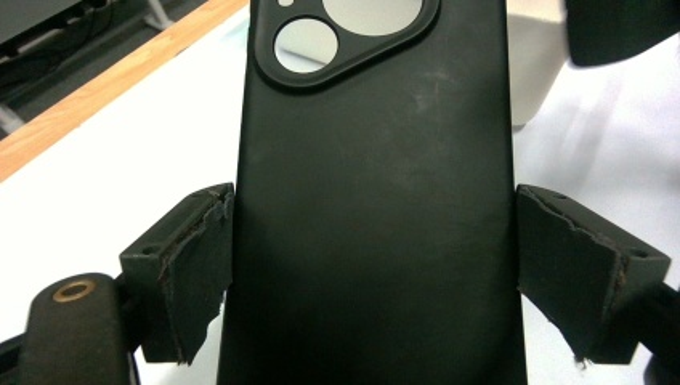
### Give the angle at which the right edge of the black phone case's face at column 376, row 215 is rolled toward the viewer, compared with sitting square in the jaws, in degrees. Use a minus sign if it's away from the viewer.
4

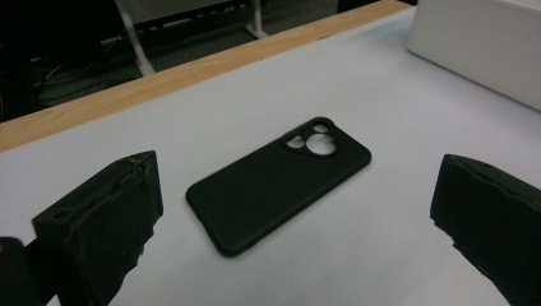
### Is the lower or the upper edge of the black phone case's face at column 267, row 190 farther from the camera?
the upper edge

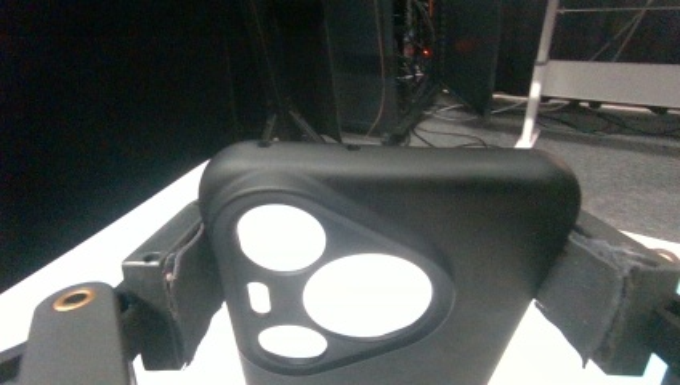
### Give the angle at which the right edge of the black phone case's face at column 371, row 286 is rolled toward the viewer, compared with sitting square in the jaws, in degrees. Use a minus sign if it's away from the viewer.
1

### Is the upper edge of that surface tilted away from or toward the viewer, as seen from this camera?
toward the viewer

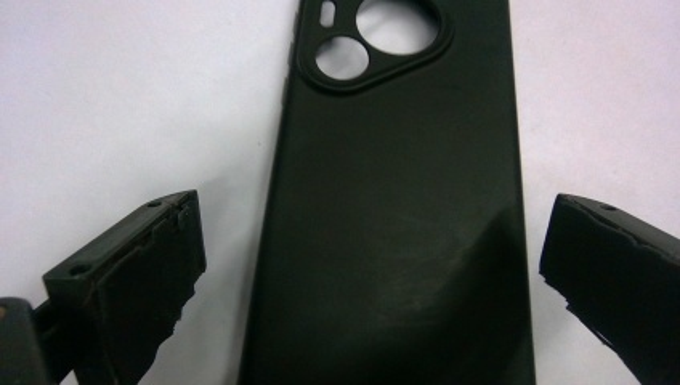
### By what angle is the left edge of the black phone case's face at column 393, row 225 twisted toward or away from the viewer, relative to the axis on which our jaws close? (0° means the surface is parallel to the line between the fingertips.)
2° toward the viewer

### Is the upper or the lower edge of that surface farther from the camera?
the upper edge

